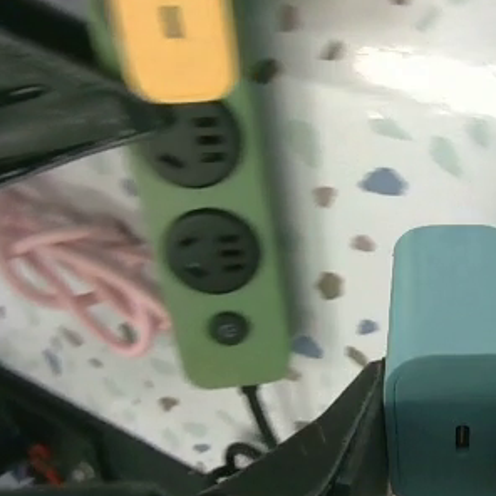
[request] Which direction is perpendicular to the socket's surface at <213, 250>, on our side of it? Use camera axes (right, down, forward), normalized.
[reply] x=-0.03, y=0.42, z=-0.91
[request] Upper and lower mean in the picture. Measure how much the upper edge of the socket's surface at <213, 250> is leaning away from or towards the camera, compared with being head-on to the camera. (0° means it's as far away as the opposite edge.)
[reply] towards by 25°
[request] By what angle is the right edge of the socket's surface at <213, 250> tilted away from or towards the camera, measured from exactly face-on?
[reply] towards by 5°
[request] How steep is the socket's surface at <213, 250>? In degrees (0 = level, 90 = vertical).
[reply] 40°
